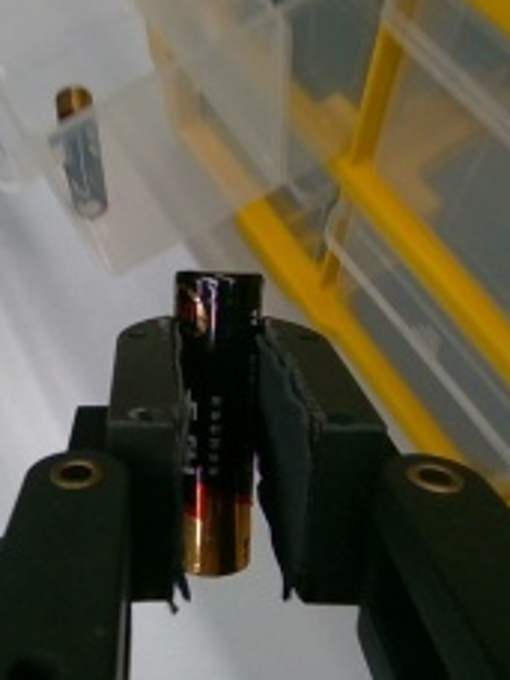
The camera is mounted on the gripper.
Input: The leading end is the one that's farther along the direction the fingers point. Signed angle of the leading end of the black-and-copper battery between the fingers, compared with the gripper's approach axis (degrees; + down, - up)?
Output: -69
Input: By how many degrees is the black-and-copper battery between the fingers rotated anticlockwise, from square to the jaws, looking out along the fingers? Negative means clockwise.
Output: -1
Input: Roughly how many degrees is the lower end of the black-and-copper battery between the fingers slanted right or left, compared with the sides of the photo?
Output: Left by 1 degree
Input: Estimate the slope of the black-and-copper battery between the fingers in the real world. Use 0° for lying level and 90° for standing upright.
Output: 20 degrees
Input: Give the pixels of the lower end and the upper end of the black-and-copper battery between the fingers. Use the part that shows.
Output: (219, 573) and (222, 273)
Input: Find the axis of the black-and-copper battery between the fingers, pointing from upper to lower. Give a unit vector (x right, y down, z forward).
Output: [-0.01, 1.00, -0.03]
